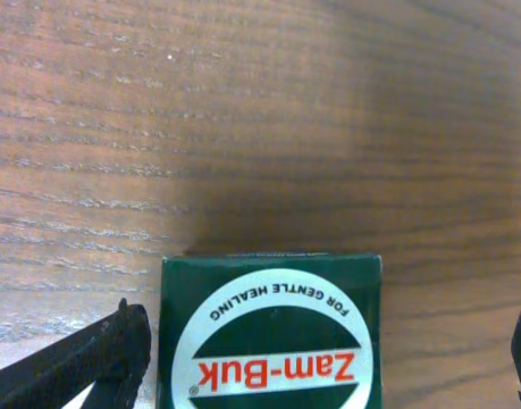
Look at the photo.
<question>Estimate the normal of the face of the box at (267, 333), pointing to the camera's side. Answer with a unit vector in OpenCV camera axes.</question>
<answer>(0.04, -0.07, -1.00)</answer>
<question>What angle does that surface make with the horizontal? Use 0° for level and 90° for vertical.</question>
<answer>3 deg</answer>
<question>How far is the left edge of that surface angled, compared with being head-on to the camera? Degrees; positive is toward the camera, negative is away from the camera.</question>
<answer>4</answer>
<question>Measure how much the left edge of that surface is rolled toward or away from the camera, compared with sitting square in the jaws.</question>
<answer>13 deg toward</answer>
